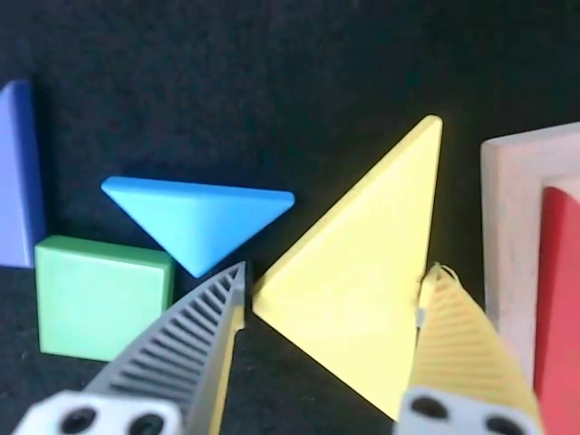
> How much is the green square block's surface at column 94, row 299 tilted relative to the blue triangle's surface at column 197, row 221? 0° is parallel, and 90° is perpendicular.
3 deg.
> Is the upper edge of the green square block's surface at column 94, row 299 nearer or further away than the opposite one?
Nearer.
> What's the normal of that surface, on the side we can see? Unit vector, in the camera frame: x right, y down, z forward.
(-0.01, 0.35, -0.94)
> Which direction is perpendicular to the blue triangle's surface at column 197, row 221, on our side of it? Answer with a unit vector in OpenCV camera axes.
(0.01, 0.39, -0.92)
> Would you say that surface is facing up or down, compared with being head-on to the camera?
Down.
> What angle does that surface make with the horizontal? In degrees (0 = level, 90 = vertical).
1 deg.
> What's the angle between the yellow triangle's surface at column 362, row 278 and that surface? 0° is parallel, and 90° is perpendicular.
1 deg.
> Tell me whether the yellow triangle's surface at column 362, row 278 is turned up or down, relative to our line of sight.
Down.
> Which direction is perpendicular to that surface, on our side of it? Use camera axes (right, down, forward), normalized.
(0.02, 0.39, -0.92)
